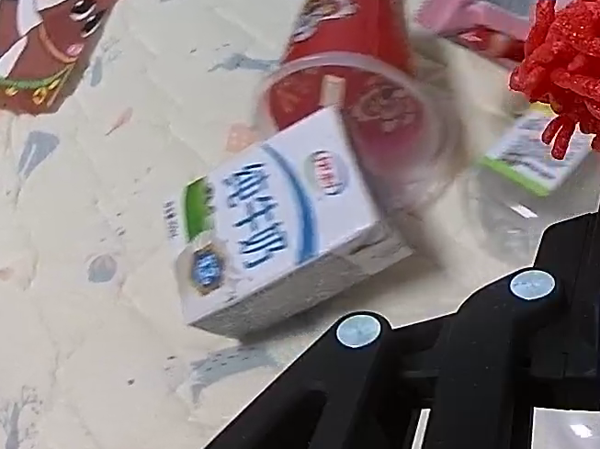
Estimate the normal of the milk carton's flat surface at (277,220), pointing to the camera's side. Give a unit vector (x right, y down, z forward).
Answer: (-0.48, -0.30, -0.82)
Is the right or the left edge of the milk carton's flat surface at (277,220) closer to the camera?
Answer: right
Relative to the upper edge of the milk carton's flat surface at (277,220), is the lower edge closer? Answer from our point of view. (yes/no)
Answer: yes
